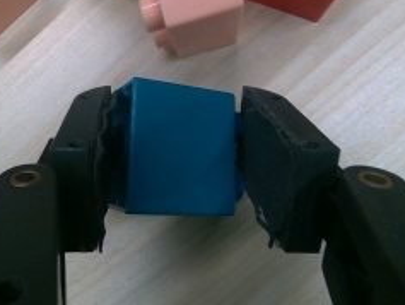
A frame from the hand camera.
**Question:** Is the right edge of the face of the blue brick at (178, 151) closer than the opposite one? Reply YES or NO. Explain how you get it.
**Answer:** Normal (right, down, forward): [0.35, 0.00, -0.94]
Result: NO

